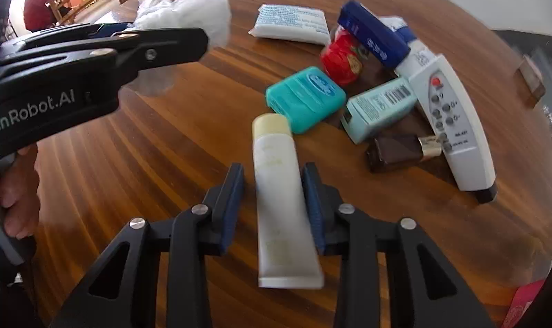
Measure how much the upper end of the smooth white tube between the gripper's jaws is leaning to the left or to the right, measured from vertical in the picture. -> Left by 6 deg
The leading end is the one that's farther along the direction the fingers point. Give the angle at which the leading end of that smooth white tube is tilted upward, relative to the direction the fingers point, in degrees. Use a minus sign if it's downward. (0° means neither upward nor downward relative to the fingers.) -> 32
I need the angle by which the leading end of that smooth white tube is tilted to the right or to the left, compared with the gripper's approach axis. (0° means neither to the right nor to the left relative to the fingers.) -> Left by 5 deg
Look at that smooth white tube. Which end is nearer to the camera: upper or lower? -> Lower
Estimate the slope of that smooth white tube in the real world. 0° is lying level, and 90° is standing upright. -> 8 deg
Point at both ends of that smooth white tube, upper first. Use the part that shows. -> (271, 112) and (291, 293)
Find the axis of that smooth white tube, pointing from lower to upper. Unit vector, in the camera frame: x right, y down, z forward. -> (-0.09, -0.86, 0.50)
